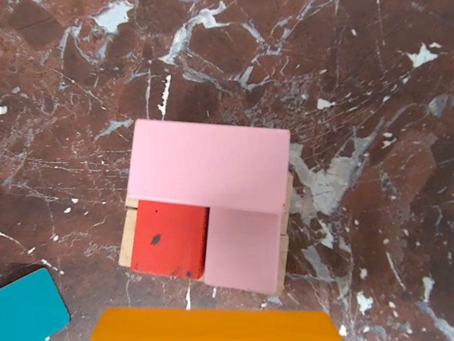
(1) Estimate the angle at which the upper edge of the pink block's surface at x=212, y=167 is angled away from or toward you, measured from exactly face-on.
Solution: 4 degrees away from me
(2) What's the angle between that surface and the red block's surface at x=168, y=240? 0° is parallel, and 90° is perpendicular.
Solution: 1 degree
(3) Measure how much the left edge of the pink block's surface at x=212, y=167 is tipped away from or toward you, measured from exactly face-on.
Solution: 8 degrees away from me
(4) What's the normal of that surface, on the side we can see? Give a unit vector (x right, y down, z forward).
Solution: (-0.10, -0.05, -0.99)
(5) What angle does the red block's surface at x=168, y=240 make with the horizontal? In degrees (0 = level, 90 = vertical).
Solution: 2 degrees
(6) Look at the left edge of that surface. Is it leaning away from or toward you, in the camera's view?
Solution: away from me
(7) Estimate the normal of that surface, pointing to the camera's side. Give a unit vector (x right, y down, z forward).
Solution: (-0.11, -0.03, -0.99)
